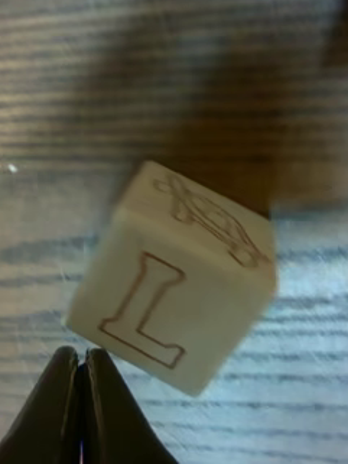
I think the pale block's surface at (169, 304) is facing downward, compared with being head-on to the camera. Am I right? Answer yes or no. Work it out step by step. Normal (right, down, forward): (-0.08, 0.41, -0.91)
Result: Yes.
